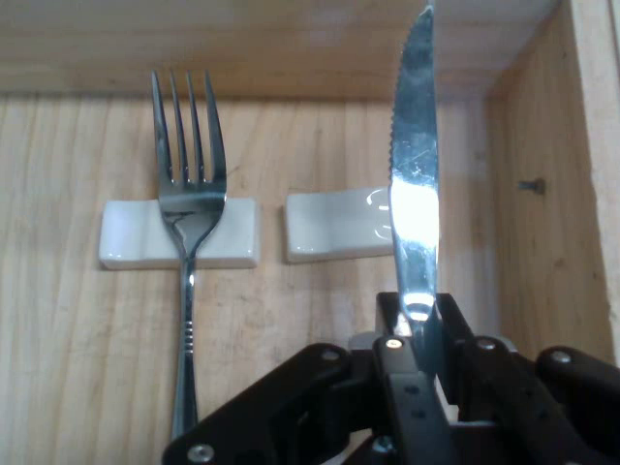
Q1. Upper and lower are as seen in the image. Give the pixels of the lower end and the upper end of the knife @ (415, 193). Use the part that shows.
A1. (417, 371) and (414, 6)

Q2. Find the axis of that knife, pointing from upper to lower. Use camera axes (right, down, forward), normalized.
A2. x=-0.02, y=0.98, z=-0.18

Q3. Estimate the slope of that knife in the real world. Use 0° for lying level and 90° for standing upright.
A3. 8°.

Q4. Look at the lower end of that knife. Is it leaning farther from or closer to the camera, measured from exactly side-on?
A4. Closer to the camera.

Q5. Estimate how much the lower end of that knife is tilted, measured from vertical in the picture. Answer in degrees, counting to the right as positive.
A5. 1

